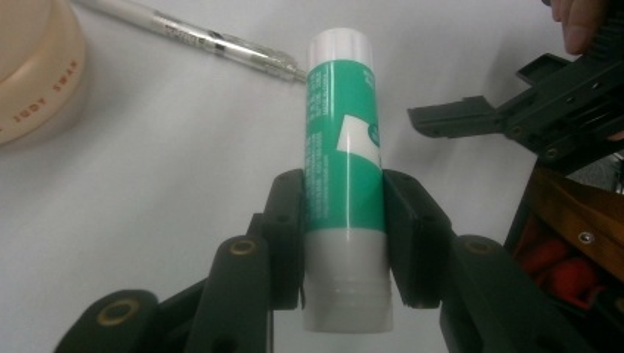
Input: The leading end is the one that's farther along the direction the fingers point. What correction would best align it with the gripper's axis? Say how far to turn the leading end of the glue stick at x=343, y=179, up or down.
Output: turn it down by 53 deg
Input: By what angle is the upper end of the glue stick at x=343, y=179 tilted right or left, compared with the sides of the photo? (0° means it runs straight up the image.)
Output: left by 2 deg
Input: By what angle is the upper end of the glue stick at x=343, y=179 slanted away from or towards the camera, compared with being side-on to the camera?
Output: away by 23 deg
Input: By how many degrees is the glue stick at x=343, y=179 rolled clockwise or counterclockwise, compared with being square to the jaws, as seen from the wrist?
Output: 0 deg
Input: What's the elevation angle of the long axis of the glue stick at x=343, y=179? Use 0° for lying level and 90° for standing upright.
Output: 2 deg
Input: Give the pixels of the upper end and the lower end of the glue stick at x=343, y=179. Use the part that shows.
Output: x=338, y=28 and x=348, y=332
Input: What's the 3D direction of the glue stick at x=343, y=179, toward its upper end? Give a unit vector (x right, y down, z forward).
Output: x=0.00, y=-0.94, z=0.33
